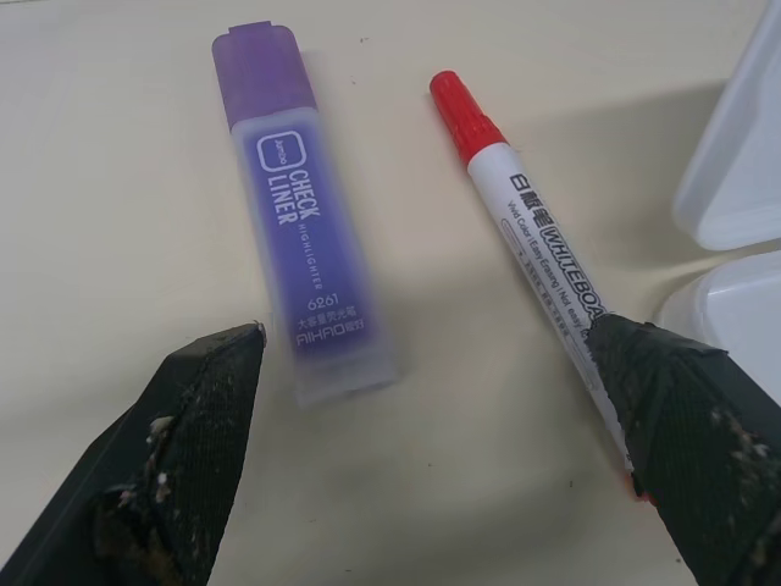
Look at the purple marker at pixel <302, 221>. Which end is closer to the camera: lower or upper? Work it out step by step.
Ends: upper <247, 25>; lower <351, 393>
Axis, lower to upper (right, down, forward): [-0.30, -0.89, 0.33]
Result: the lower end
